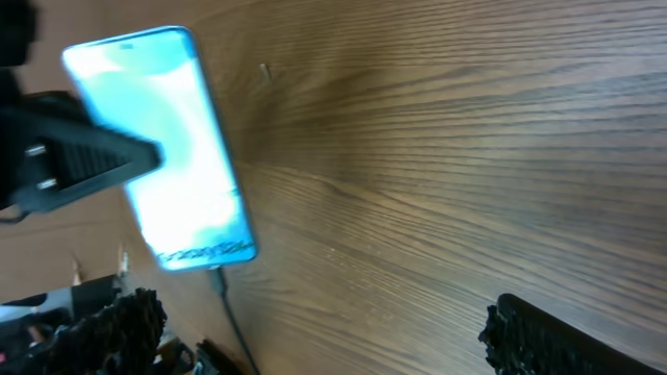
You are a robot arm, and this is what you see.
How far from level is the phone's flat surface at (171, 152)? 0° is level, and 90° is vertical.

43 degrees.

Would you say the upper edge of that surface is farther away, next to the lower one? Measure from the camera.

No.

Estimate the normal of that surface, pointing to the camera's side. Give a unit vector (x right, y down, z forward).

(0.01, 0.42, -0.91)

